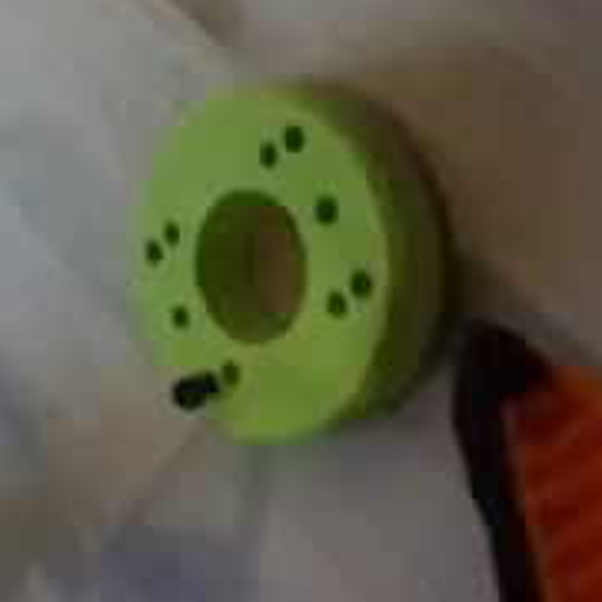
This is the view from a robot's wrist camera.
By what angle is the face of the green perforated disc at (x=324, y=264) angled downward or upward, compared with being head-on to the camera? downward by 5 degrees
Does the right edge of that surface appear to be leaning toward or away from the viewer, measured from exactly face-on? toward the viewer
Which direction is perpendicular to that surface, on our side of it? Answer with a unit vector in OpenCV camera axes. [-0.66, 0.08, -0.75]
